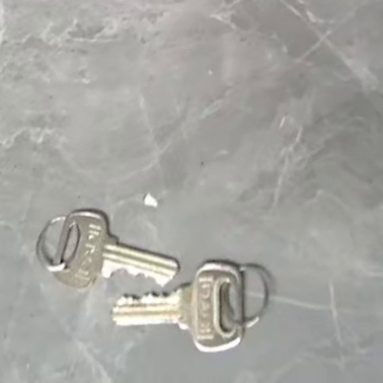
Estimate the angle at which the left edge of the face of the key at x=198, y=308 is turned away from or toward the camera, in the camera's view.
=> away by 15 deg
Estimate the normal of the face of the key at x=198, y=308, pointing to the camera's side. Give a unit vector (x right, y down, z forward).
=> x=-0.27, y=-0.16, z=-0.95
